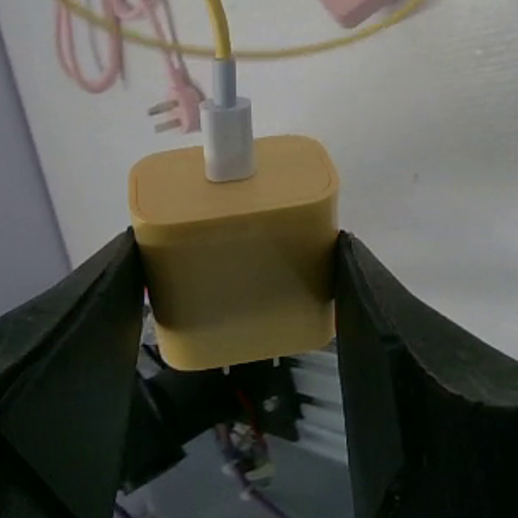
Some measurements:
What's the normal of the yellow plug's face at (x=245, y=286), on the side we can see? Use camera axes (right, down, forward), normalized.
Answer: [0.13, 0.61, -0.78]
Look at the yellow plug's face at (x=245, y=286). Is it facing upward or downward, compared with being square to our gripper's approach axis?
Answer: Up.
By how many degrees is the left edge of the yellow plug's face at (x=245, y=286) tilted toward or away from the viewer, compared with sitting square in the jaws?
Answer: 8 deg toward.
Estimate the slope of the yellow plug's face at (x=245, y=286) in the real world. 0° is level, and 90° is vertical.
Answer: 56 deg.
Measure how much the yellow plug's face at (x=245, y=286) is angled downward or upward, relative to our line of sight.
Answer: 40 deg down.
